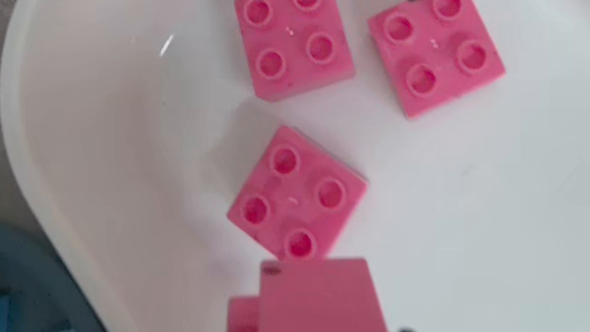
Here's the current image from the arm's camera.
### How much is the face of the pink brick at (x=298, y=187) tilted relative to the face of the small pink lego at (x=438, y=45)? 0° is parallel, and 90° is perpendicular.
1 deg

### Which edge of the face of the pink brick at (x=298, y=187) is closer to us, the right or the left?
Right

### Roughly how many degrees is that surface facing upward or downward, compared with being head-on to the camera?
4 deg down

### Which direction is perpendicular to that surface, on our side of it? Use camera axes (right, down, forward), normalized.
[-0.16, 0.04, -0.99]

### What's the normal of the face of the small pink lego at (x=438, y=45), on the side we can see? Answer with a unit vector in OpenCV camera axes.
[-0.15, 0.03, -0.99]

